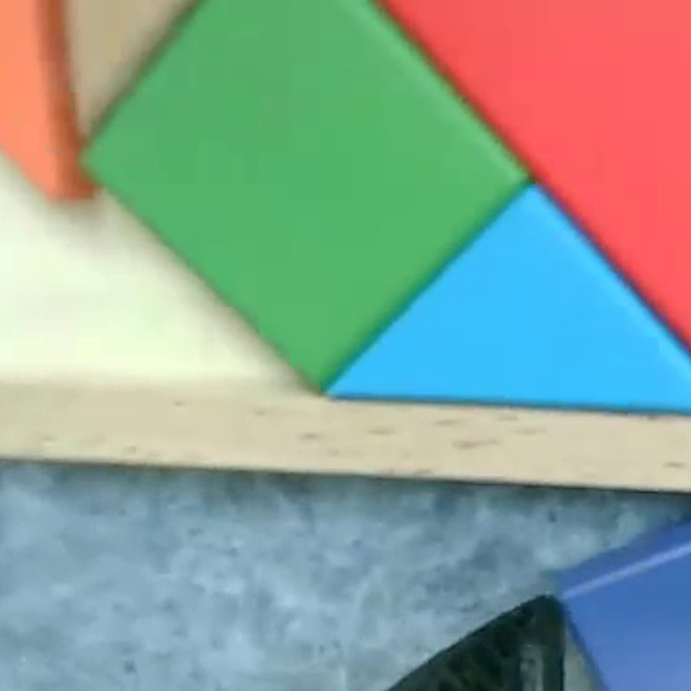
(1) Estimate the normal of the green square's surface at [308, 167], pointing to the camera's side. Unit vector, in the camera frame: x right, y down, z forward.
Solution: (-0.32, 0.23, -0.92)
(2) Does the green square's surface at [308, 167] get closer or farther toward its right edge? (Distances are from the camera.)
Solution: closer
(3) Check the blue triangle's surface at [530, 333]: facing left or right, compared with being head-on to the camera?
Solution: left
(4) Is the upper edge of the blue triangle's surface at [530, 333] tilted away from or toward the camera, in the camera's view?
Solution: toward
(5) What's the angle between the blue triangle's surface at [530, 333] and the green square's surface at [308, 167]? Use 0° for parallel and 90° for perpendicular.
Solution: 1 degree
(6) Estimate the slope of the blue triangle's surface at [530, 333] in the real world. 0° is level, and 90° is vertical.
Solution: 1 degree
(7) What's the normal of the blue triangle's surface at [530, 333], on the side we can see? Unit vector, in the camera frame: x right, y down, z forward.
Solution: (-0.34, 0.23, -0.91)
